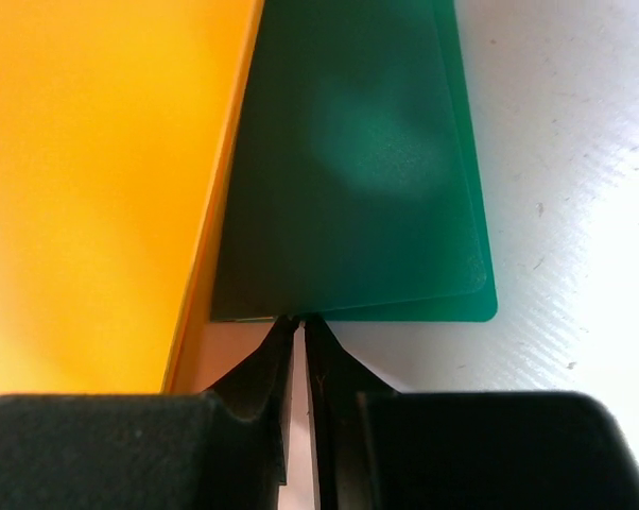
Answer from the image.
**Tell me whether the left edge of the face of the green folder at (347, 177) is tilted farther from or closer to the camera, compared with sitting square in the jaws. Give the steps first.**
Normal (right, down, forward): (-0.34, 0.18, -0.93)
Line between the fingertips: (1.00, -0.01, 0.04)
Result: farther from the camera

